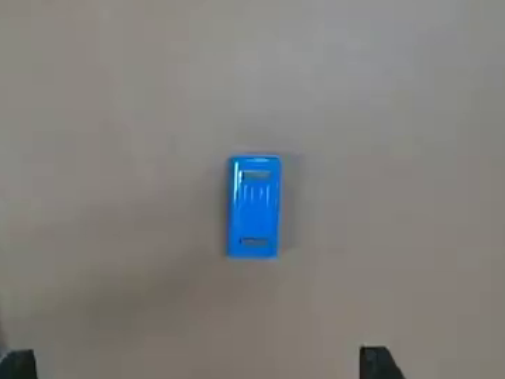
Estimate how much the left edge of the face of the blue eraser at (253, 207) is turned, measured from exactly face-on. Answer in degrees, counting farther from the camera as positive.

-1

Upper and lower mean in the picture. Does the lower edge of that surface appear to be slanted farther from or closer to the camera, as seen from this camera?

farther

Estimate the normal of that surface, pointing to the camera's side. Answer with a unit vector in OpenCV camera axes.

(0.02, 0.14, -0.99)

